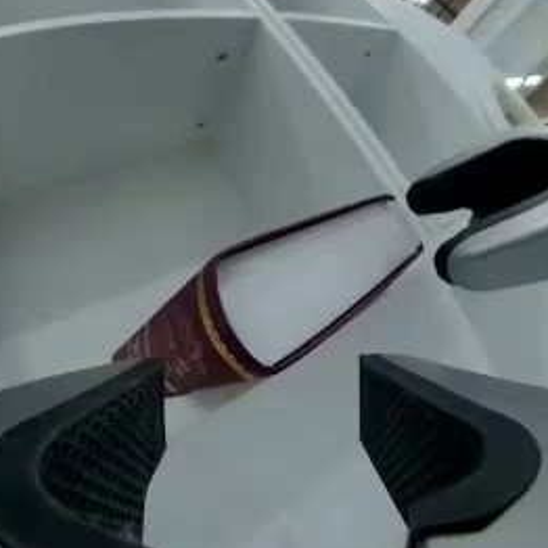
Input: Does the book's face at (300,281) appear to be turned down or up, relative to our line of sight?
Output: up
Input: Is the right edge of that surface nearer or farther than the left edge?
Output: farther
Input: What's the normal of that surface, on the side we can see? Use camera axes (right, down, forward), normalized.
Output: (0.59, -0.30, -0.75)
